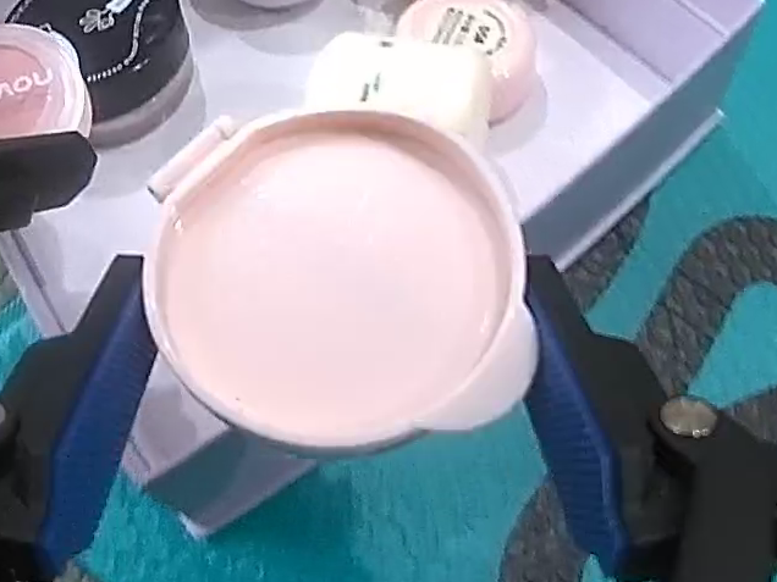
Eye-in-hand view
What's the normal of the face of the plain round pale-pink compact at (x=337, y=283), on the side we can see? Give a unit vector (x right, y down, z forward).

[0.01, -0.30, -0.95]

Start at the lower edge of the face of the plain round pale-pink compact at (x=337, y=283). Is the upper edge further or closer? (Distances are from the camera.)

Further.

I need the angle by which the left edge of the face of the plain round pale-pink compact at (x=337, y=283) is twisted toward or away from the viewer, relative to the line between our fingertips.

3° away.

